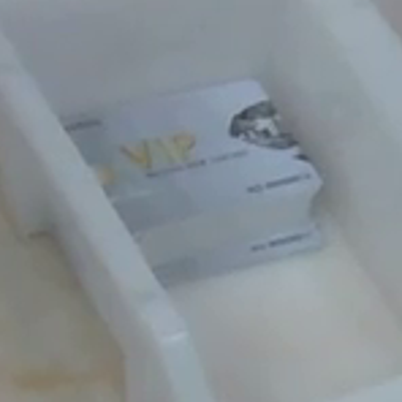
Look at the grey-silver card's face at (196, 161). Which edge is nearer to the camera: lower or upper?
the lower edge
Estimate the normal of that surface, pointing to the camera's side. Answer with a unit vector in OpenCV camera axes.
[0.06, -0.56, -0.82]
